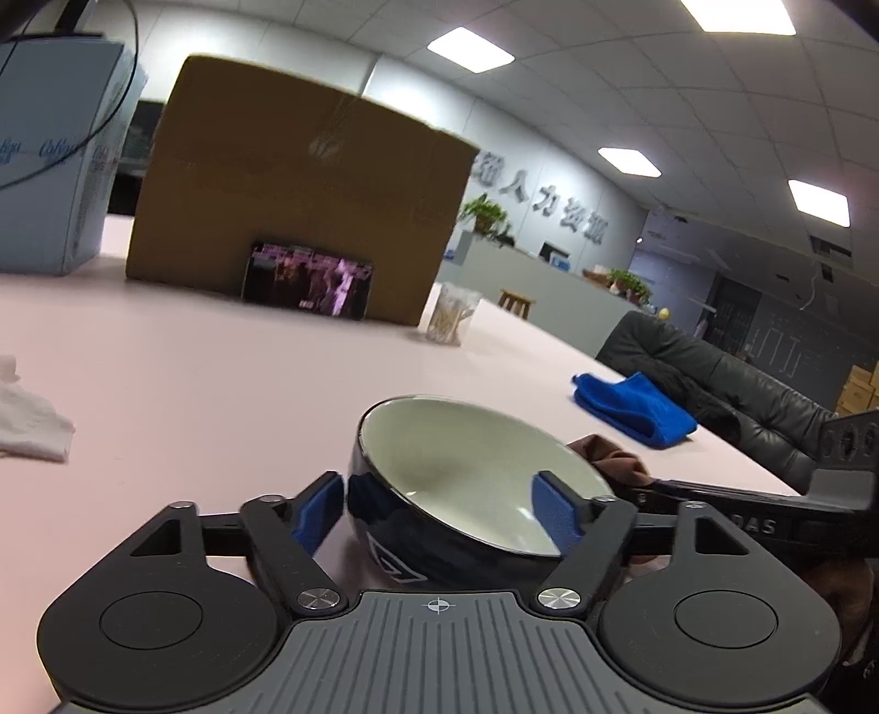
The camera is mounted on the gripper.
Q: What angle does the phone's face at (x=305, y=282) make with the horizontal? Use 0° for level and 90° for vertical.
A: 76°
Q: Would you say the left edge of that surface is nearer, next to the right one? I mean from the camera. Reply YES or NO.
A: YES
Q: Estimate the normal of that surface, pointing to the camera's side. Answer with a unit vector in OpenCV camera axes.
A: (0.56, 0.17, -0.81)
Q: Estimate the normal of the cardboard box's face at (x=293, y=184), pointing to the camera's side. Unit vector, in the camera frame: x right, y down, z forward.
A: (0.47, 0.38, -0.80)
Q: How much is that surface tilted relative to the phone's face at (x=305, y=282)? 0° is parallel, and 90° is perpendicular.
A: 14°
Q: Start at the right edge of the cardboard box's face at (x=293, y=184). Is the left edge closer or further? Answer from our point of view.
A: Closer
